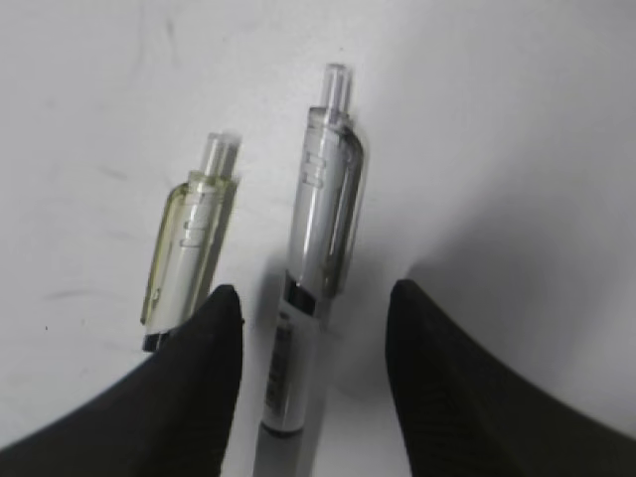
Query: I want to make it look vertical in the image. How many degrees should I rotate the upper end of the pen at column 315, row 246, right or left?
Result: Turn it left by 10 degrees
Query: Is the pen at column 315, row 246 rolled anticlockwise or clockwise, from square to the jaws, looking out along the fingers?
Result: Clockwise
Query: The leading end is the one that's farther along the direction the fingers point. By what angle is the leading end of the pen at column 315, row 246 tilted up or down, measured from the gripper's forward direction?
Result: Up by 70 degrees
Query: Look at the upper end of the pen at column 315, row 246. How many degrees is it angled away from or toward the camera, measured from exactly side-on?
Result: Toward by 8 degrees
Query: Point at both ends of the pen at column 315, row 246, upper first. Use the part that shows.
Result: column 347, row 66 and column 280, row 436
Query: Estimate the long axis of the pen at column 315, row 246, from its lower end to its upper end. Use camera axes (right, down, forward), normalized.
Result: [0.18, -0.98, -0.11]
